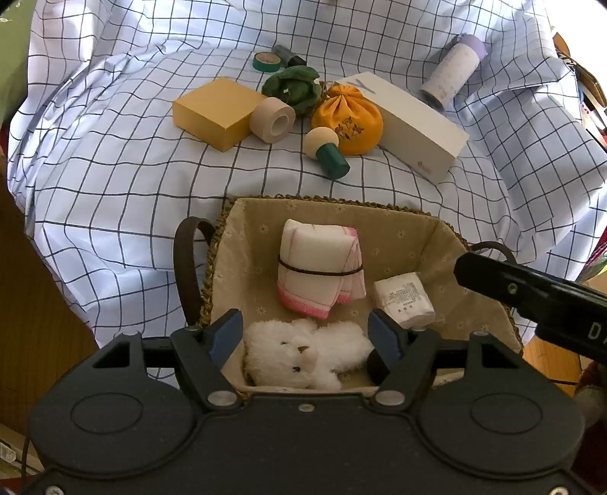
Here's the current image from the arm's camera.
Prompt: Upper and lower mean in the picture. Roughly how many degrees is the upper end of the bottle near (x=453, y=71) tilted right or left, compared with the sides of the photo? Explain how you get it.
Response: Ends: upper (x=477, y=36); lower (x=429, y=106)
Result: 34° right

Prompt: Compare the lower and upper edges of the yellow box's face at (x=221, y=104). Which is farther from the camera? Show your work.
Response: Normal (right, down, forward): x=0.24, y=-0.47, z=-0.85
Result: Upper

